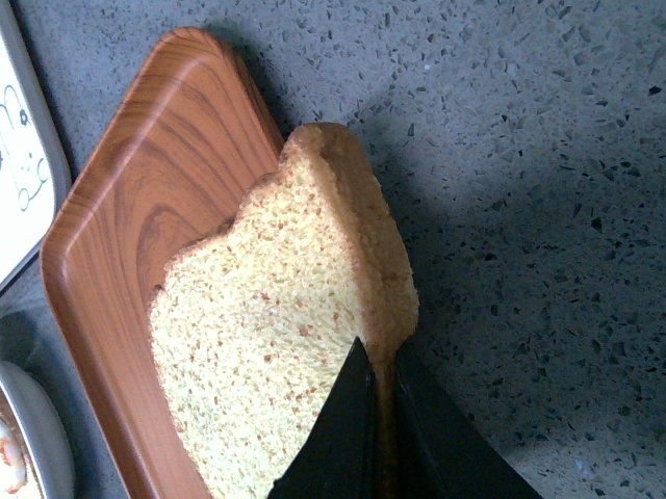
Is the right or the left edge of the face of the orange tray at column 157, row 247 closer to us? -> the right edge
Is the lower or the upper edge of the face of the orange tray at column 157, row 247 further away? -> the lower edge
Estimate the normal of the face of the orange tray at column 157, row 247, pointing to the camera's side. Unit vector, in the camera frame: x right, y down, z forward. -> [-0.58, 0.18, -0.79]
